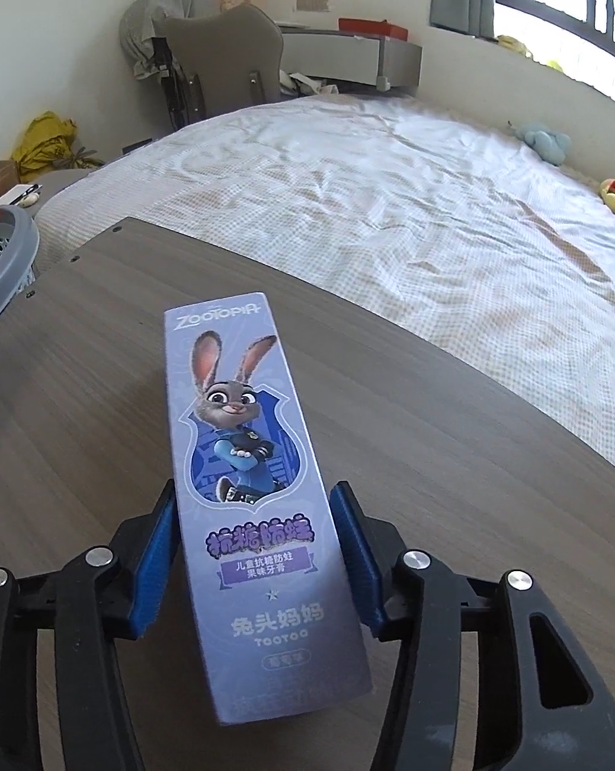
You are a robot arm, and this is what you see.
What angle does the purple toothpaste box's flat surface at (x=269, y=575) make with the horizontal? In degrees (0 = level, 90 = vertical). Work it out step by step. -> Normal (right, down, forward): [0.10, -0.60, -0.79]
Up: [0.06, -0.57, -0.82]
Result: 4 deg
